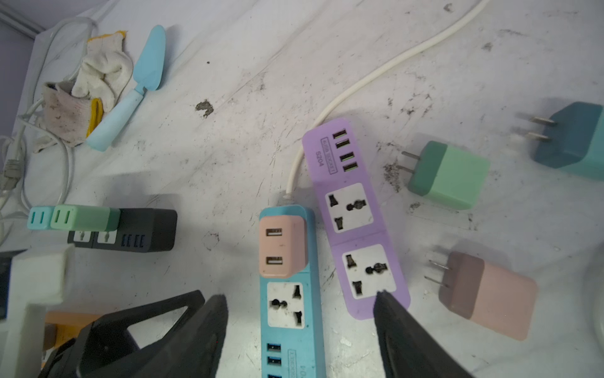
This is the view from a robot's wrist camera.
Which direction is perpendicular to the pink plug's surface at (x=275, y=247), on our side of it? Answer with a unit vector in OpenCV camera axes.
x=-0.27, y=-0.15, z=-0.95
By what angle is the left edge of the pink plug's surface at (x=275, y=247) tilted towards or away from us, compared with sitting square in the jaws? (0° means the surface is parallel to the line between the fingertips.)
away by 17 deg
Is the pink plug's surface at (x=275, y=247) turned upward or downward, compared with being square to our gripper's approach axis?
up
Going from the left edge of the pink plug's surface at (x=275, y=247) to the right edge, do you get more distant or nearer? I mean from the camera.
nearer
